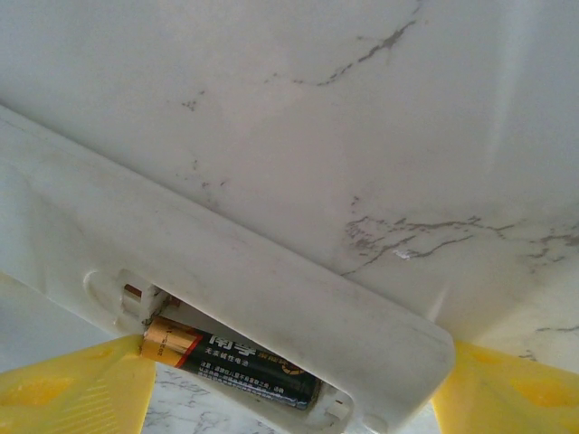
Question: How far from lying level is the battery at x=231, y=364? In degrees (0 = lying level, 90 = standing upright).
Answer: 4°

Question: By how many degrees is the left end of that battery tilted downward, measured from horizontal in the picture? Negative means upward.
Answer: -19

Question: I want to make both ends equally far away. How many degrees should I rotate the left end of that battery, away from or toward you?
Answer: turn it toward me by 8°

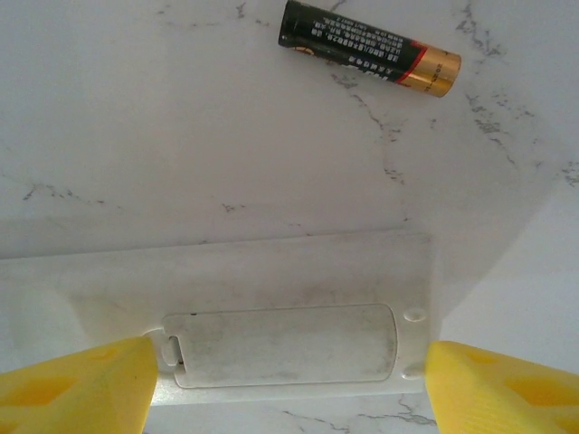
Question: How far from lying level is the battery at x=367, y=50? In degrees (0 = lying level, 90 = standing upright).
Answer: 1°

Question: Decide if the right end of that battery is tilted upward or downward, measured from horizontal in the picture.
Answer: downward

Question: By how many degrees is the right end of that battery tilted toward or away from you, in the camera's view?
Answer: away from me by 7°

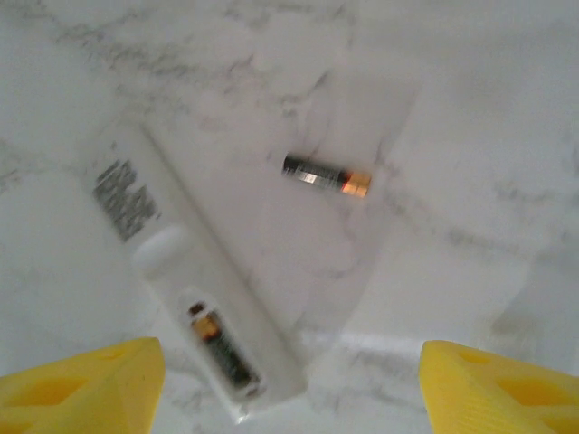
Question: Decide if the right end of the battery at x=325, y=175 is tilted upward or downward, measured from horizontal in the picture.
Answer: downward

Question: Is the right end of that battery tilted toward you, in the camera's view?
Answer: yep

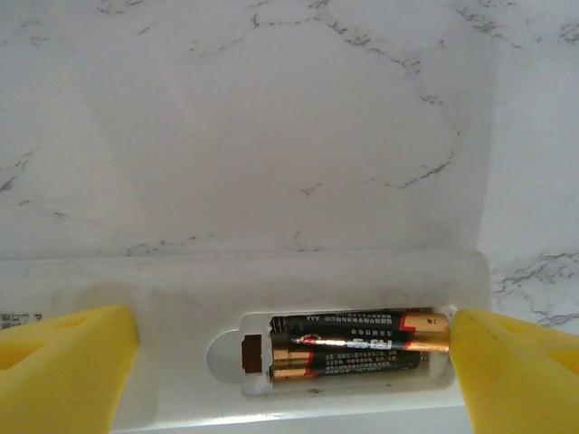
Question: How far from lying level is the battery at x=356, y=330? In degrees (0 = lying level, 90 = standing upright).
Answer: 8°

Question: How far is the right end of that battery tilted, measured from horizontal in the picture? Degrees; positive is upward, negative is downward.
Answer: 0

